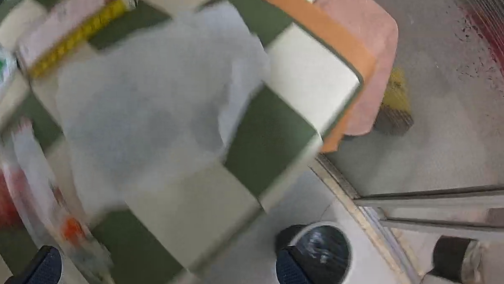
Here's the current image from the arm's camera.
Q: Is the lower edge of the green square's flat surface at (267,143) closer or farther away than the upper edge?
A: closer
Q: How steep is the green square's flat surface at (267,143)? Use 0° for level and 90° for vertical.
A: 1 degree
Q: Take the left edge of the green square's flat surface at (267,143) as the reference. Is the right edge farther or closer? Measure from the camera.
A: farther
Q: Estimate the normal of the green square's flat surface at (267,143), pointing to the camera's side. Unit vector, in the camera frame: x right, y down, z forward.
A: x=0.13, y=-0.22, z=-0.97
